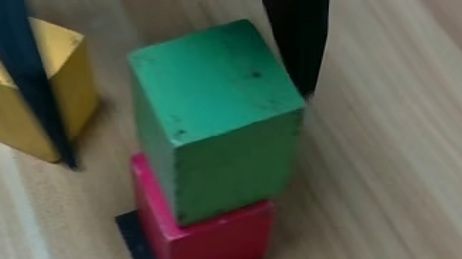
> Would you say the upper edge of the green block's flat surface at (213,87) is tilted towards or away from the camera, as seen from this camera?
Away
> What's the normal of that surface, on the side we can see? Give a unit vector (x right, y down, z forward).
x=0.03, y=-0.72, z=-0.69
